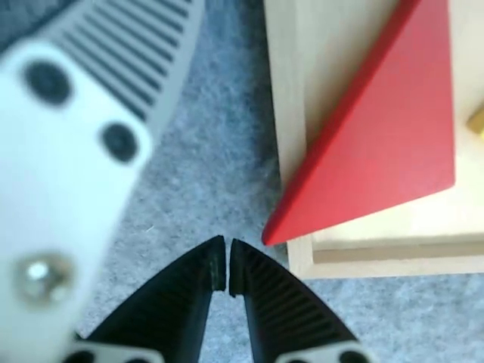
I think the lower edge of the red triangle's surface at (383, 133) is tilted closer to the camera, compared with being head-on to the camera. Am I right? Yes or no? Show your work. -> Normal (right, down, forward): (0.05, 0.46, -0.89)
Result: No
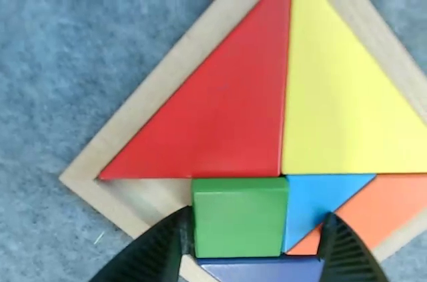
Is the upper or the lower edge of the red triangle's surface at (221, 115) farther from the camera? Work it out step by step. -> Normal (right, down, forward): (-0.02, 0.29, -0.96)
Result: The lower edge
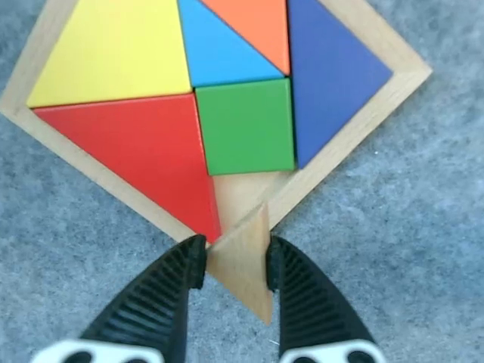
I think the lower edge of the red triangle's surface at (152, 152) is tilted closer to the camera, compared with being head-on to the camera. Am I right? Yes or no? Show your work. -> Normal (right, down, forward): (-0.18, 0.37, -0.91)
Result: No
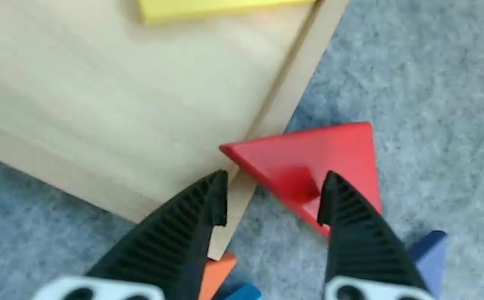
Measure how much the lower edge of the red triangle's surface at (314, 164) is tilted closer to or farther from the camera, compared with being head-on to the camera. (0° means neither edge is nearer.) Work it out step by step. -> Normal (right, down, forward): (0.46, 0.01, -0.89)
Result: Farther from the camera by 3 degrees
